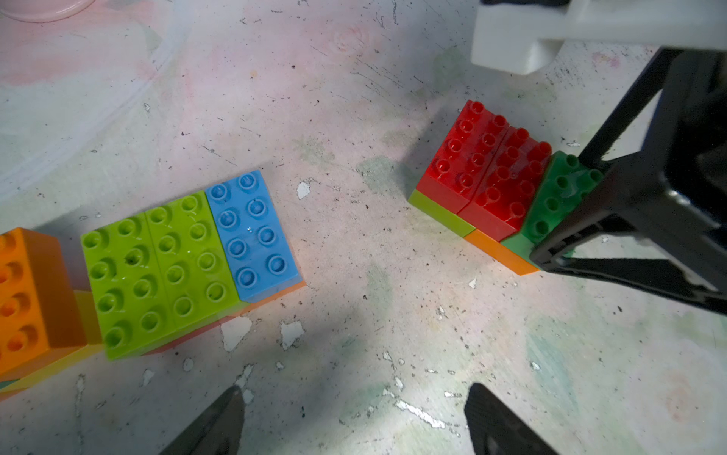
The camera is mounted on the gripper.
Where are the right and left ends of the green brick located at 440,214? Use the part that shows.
471,234 and 411,195

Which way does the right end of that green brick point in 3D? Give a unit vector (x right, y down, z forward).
x=0.84, y=0.53, z=-0.12

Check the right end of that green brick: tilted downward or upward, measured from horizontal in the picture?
Down.

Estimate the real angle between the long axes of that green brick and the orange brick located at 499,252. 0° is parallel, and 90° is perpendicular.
2°.

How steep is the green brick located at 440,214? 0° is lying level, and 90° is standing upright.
2°.

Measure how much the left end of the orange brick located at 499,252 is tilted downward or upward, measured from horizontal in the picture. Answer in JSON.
{"direction": "up", "degrees": 34}

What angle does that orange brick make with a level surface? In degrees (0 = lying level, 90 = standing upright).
0°.

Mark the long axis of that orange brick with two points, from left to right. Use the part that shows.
468,231 and 534,276

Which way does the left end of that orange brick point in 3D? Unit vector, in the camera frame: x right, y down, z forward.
x=-0.84, y=-0.54, z=0.09

